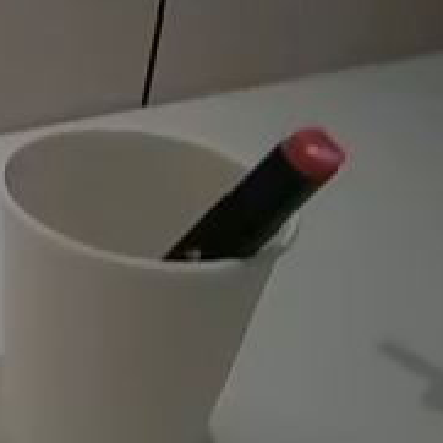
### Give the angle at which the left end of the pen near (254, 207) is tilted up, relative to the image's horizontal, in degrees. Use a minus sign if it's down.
-38

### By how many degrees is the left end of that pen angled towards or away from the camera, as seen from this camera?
33 degrees away from the camera.

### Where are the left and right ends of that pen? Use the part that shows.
(175, 268) and (337, 143)

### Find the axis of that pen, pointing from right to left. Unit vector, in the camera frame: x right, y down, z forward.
[-0.62, 0.54, 0.57]

